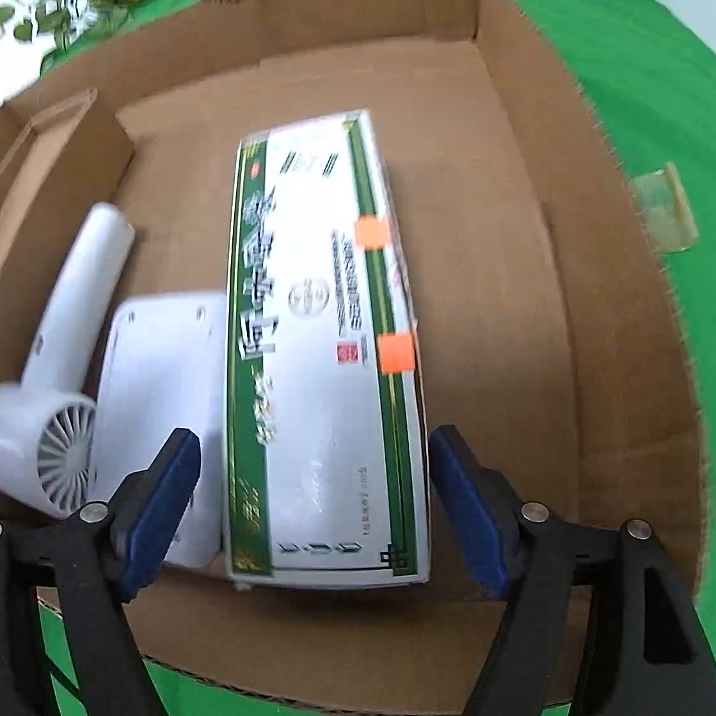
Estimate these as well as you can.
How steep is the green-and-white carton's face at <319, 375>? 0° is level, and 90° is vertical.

4 degrees

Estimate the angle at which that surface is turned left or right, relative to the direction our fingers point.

20 degrees left

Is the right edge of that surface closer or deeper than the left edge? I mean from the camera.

Closer

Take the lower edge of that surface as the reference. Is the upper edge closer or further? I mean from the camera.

Further

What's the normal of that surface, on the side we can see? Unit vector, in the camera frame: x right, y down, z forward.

x=-0.18, y=-0.25, z=-0.95

